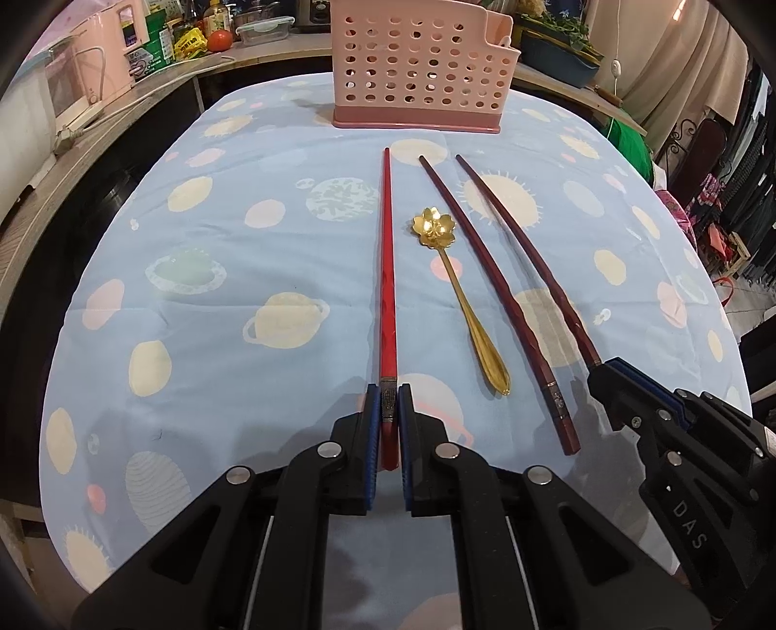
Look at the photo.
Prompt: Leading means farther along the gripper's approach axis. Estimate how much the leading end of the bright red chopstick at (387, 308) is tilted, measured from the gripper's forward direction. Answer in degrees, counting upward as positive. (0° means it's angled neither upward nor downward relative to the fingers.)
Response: 43

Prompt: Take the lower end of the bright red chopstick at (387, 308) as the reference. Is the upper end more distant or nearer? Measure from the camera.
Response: More distant.

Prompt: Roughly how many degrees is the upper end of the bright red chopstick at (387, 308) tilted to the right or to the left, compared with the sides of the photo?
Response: 0 deg.

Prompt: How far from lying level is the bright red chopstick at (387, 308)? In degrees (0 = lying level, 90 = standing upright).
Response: 2 deg.

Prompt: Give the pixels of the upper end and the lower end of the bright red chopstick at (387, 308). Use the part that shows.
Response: (386, 148) and (389, 469)

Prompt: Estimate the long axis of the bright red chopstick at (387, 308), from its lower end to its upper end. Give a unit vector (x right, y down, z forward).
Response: [-0.01, -0.85, 0.52]

